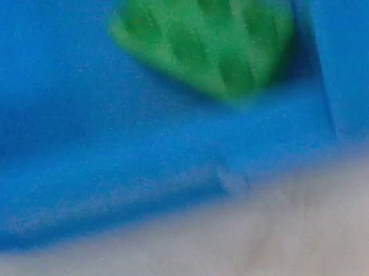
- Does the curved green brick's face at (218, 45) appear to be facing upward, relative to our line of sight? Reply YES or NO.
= YES
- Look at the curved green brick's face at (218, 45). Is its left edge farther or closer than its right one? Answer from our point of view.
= farther
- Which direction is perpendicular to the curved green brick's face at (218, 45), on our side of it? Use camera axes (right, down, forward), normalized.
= x=-0.34, y=-0.14, z=-0.93
